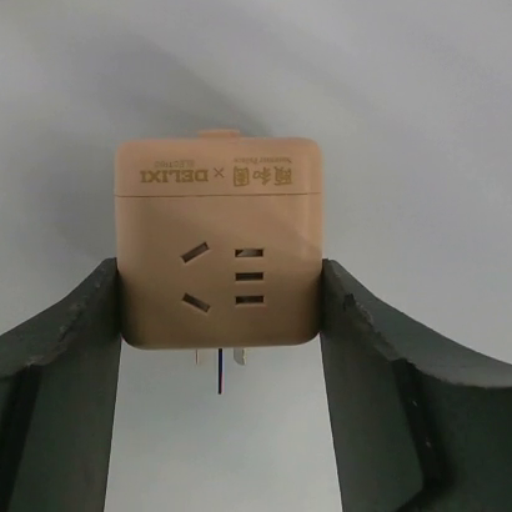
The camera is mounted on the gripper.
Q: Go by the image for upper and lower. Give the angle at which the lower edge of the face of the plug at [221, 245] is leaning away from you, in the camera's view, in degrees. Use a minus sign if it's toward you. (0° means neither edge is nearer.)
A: 8
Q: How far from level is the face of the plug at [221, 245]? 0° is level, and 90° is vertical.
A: 3 degrees
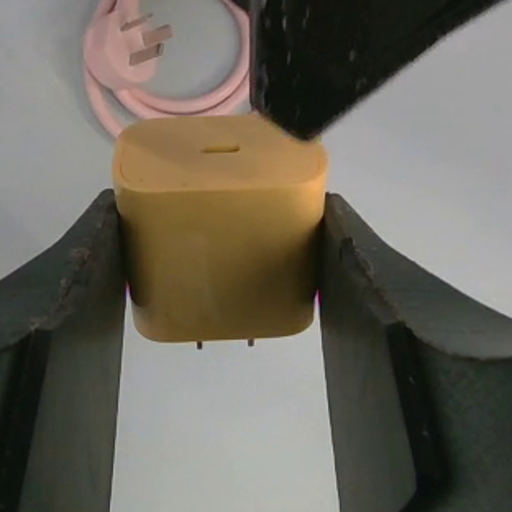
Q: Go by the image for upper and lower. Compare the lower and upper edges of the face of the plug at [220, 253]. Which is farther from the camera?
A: The lower edge
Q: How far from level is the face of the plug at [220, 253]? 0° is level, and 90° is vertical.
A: 38 degrees
